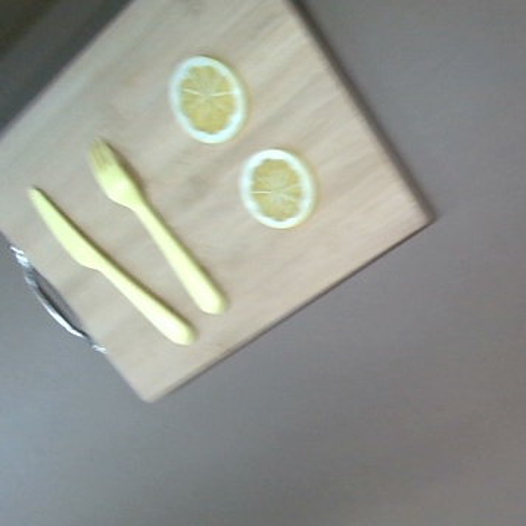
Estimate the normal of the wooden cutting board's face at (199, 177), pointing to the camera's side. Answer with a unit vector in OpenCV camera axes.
[-0.46, 0.24, -0.86]
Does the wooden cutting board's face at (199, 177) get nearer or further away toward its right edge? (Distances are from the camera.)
Nearer
